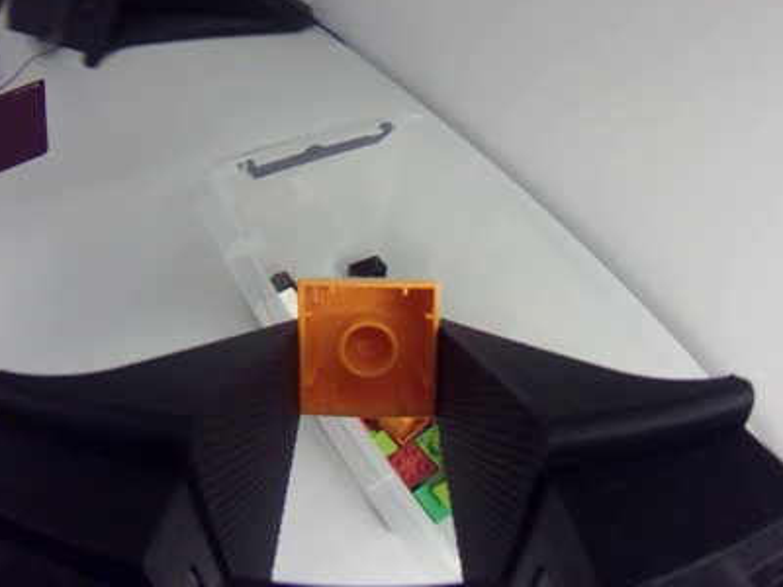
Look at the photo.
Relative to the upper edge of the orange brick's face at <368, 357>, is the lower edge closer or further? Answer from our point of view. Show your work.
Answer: Normal (right, down, forward): x=0.03, y=0.10, z=-1.00
Result: further
